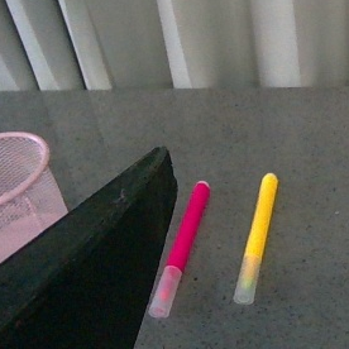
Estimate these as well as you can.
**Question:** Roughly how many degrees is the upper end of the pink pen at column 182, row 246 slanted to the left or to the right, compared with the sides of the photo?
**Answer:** 19° to the right

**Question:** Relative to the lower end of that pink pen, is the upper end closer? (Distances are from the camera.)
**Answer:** no

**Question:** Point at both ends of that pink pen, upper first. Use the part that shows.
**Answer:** column 204, row 181 and column 156, row 317

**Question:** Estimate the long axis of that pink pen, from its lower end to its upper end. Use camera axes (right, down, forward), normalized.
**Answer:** x=0.27, y=-0.69, z=0.67

